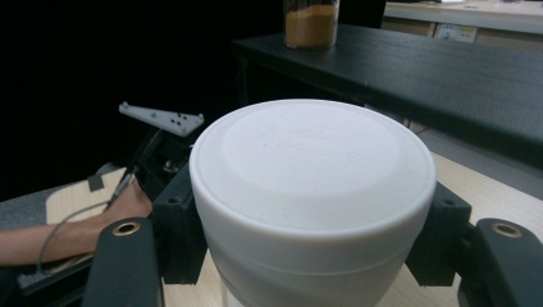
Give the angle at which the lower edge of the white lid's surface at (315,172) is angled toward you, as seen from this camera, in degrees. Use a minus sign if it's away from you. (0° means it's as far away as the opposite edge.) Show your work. Normal (right, down, forward): (0.00, -0.80, -0.60)
Result: 50
